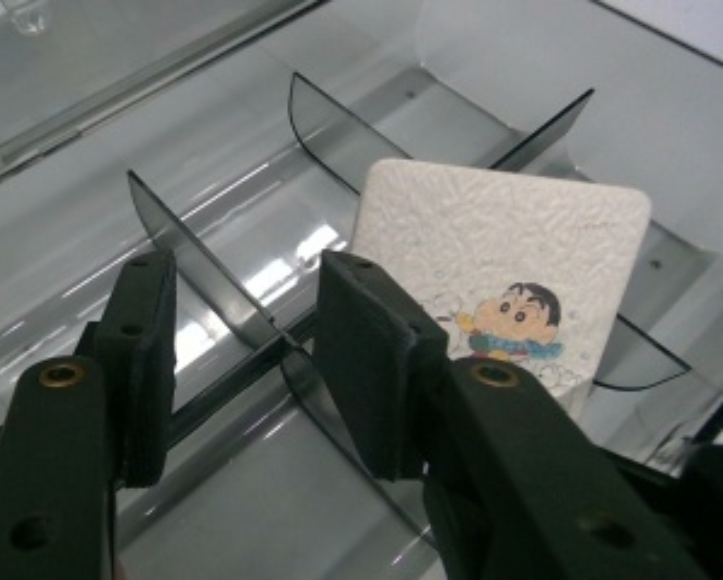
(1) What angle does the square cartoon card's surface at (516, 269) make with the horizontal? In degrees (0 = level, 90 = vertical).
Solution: 42°
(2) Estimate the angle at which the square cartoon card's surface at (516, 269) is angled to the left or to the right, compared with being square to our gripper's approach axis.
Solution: left by 4°
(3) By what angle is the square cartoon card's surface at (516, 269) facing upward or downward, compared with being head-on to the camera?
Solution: down by 13°
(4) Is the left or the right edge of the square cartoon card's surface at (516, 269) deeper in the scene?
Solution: right
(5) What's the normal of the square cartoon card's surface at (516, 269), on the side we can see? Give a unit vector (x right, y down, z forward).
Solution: (0.20, 0.24, -0.95)
